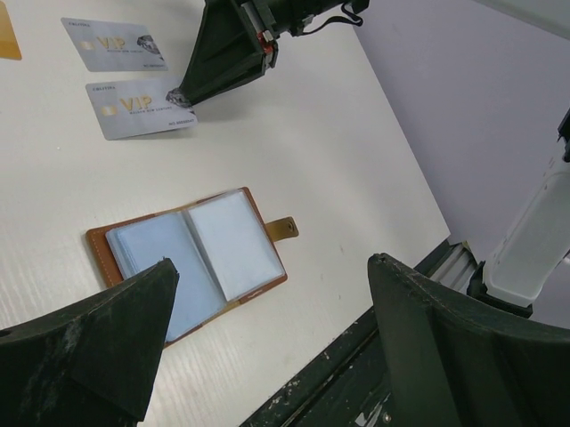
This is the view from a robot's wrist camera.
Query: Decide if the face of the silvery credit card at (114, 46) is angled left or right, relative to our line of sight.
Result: Right
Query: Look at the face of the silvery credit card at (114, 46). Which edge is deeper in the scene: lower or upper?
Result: Upper
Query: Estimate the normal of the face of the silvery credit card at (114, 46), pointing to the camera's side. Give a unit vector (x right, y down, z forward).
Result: (0.66, -0.35, -0.67)
